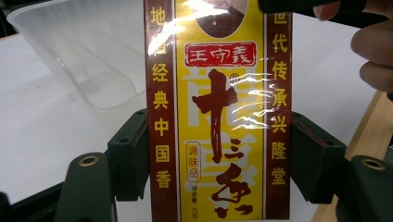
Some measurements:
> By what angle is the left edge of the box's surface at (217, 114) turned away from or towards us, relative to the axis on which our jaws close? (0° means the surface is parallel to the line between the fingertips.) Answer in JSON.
{"direction": "none", "degrees": 0}
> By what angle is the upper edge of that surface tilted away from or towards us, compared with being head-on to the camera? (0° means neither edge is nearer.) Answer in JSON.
{"direction": "towards", "degrees": 5}
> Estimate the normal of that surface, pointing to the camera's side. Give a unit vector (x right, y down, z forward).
x=0.00, y=0.07, z=-1.00
